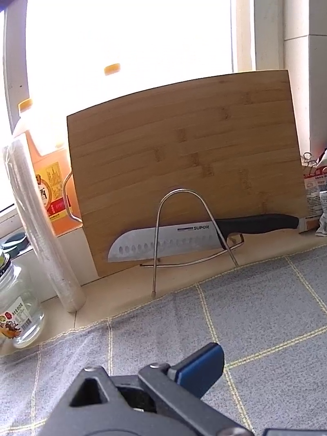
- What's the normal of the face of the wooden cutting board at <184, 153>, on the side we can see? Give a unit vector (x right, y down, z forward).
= (-0.04, 0.10, -0.99)
